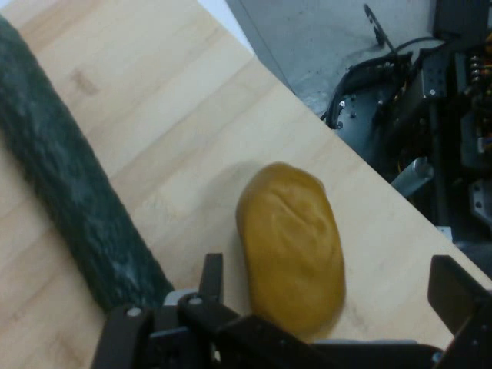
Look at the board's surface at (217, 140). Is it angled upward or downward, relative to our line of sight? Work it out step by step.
Normal (right, down, forward): [0.04, -0.25, -0.97]
Result: Upward
